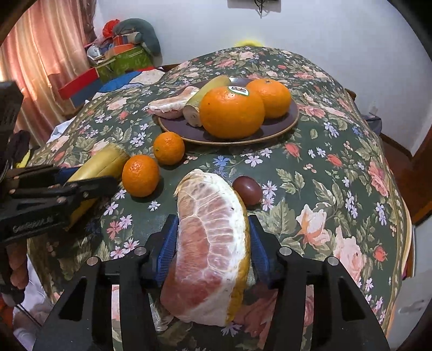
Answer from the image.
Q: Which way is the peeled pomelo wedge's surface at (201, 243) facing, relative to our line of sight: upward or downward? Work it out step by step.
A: Normal (right, down, forward): x=-0.33, y=-0.62, z=-0.72
Result: Up
